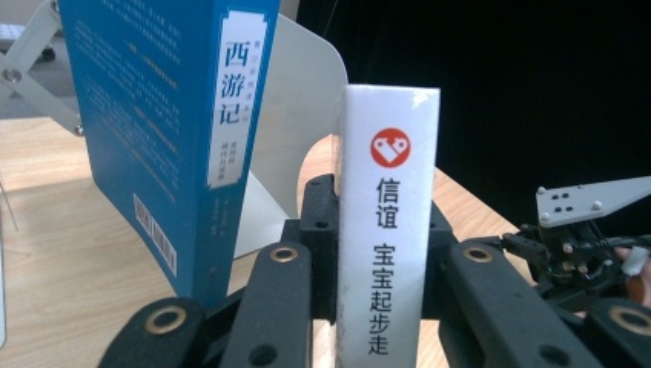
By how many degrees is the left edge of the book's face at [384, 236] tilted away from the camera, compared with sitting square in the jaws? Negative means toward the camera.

2

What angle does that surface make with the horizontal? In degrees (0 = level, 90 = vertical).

68 deg

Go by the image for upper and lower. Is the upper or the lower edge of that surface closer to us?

upper

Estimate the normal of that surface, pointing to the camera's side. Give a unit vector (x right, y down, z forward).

(-0.04, 0.24, -0.97)

